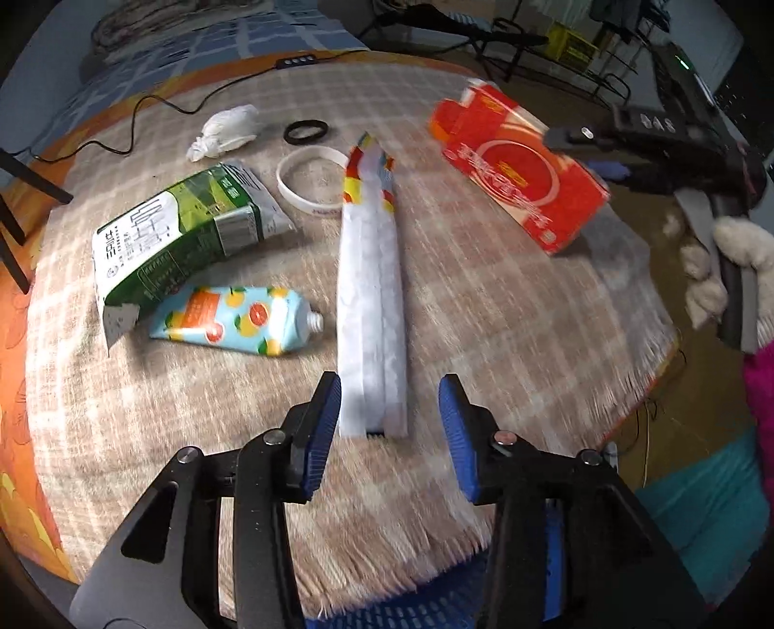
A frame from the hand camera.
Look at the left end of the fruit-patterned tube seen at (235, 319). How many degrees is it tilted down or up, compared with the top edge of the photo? 2° up.
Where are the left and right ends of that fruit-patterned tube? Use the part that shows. (150, 315) and (322, 322)
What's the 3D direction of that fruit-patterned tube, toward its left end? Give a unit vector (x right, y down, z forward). (-1.00, -0.02, -0.09)
